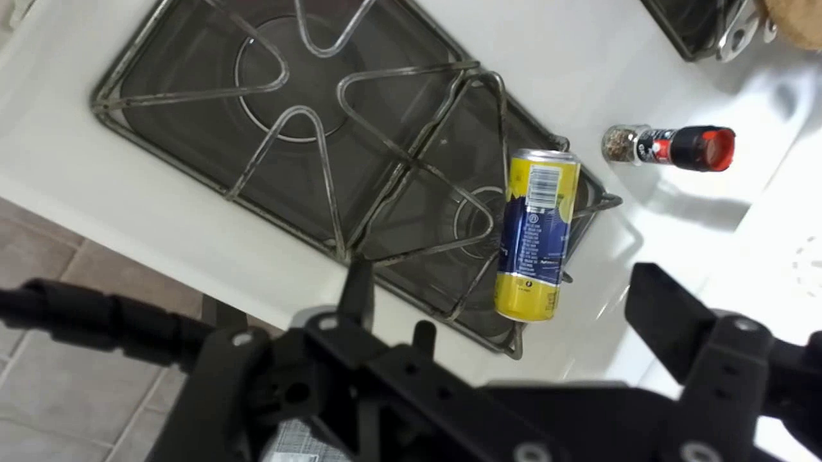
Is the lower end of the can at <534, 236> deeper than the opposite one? yes
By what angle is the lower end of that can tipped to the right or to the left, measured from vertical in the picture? 5° left
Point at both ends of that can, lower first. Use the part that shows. <526, 322> and <542, 150>
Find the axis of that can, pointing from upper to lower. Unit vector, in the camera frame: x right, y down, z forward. x=-0.04, y=0.98, z=0.18
